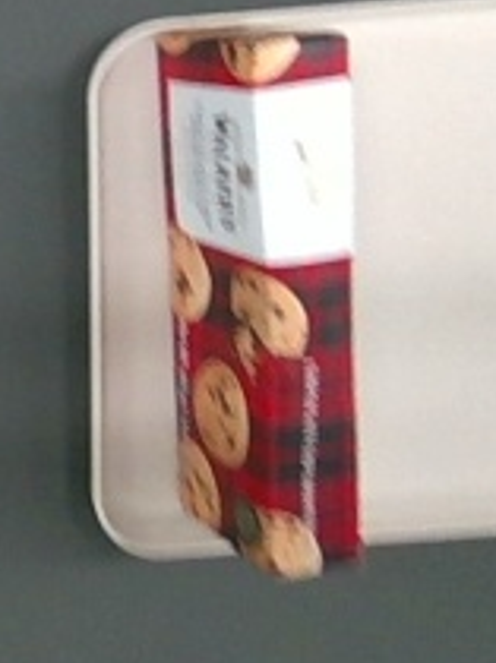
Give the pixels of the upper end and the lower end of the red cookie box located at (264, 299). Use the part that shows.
(261, 28) and (267, 575)

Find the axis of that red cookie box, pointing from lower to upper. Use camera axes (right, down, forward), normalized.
[0.00, -0.95, -0.31]

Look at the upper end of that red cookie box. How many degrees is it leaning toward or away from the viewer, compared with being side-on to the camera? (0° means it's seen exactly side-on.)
toward the viewer by 17°

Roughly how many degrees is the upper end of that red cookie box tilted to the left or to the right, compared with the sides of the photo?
to the left by 1°

